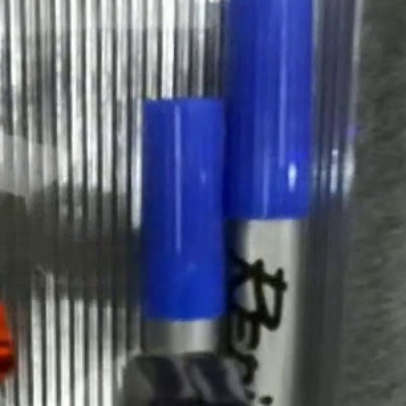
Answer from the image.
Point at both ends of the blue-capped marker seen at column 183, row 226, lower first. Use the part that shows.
column 183, row 351 and column 183, row 98
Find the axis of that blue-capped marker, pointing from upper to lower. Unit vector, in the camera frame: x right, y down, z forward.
x=0.01, y=1.00, z=0.05
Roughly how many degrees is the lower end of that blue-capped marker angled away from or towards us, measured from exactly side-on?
away by 5°
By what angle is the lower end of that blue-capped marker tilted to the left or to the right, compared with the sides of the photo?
0°
